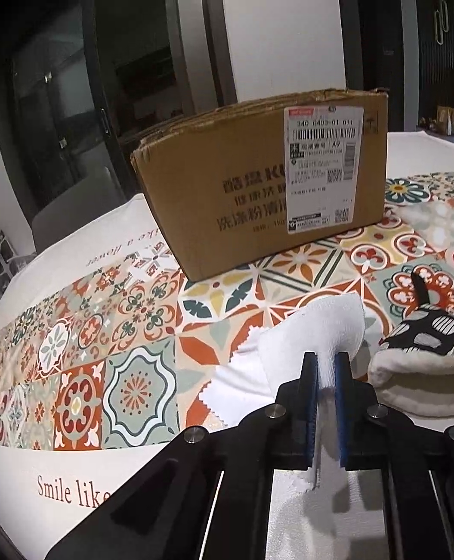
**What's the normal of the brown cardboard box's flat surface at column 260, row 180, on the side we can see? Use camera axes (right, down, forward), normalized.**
(0.13, 0.64, -0.76)

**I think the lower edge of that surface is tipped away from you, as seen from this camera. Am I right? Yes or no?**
Yes

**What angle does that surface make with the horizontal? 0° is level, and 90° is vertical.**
89°

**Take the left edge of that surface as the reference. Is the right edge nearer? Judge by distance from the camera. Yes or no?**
No

